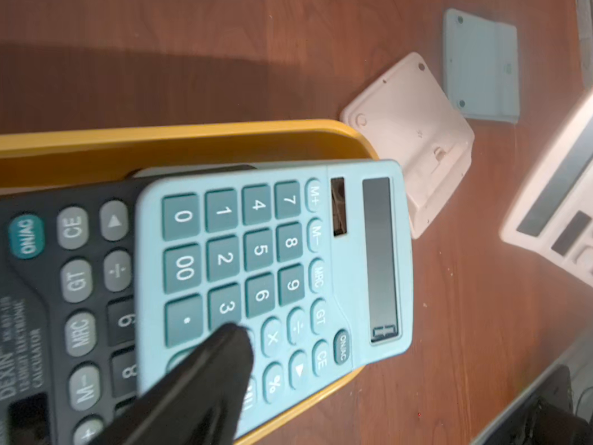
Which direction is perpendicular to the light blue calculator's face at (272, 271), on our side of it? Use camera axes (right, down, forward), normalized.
x=0.44, y=0.11, z=-0.89

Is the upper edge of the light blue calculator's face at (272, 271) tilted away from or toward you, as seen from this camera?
toward

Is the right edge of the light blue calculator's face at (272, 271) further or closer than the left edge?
further

